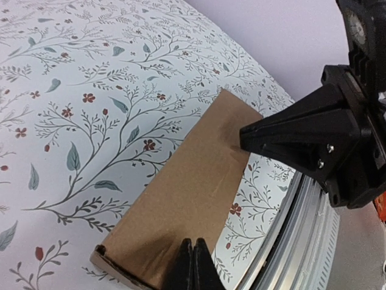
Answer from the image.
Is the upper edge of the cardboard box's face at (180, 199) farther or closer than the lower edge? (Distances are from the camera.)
Farther
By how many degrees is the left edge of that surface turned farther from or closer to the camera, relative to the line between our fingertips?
26° closer to the camera
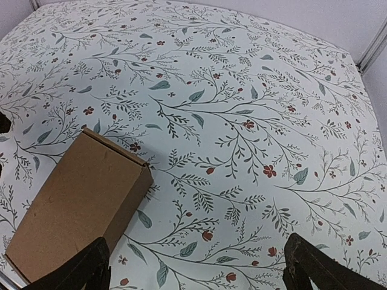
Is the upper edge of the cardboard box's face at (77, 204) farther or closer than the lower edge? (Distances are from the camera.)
Farther
